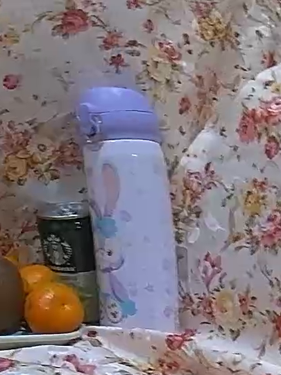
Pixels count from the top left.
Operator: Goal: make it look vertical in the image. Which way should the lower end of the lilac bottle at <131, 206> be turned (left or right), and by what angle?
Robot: turn it 7 degrees left
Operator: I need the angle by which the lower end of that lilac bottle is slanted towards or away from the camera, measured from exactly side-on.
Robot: 1 degree towards the camera
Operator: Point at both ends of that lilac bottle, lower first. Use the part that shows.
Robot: <141, 331> and <109, 85>
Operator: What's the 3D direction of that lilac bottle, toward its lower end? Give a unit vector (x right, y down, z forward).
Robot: (0.08, 0.99, -0.06)
